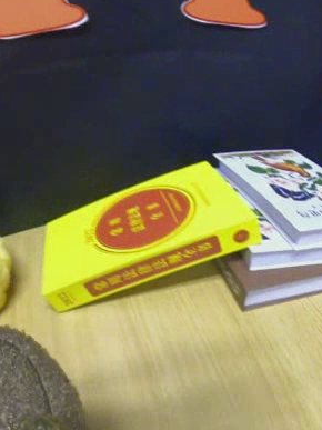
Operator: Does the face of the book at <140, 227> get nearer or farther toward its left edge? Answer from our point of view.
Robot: Farther
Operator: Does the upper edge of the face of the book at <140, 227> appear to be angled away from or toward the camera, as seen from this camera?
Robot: Away from the camera
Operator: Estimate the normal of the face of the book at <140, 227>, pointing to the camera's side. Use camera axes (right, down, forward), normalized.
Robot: [-0.33, -0.76, -0.56]
